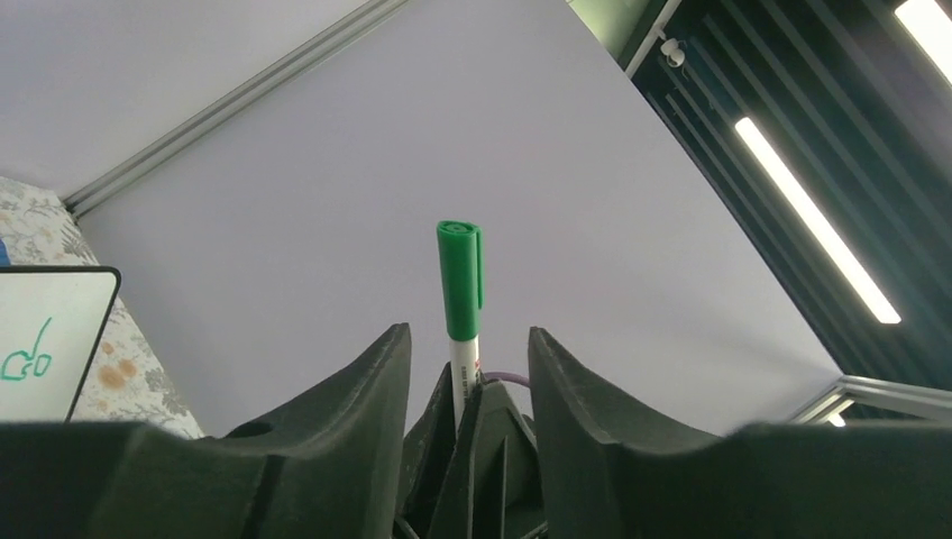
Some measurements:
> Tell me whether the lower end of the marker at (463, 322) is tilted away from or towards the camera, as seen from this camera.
away
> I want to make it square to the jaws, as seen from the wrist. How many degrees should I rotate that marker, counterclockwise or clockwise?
turn it counterclockwise by 1°
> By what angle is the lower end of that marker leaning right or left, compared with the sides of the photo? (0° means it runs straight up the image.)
0°
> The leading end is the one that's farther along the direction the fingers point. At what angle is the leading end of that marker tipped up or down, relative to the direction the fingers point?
up by 75°
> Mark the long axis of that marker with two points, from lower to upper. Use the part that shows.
(464, 427) and (463, 221)
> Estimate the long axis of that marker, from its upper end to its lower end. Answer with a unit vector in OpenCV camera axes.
(-0.01, 0.82, 0.57)
